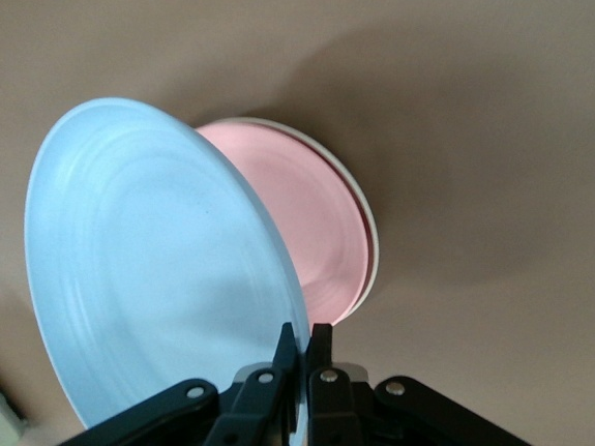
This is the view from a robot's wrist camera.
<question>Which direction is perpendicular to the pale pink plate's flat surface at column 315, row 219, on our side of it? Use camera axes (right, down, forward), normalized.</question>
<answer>(-0.42, 0.41, -0.81)</answer>
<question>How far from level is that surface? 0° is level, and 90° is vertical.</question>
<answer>3°</answer>
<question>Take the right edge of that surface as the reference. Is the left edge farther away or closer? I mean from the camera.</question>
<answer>farther away</answer>
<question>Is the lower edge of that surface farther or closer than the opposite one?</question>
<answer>farther</answer>
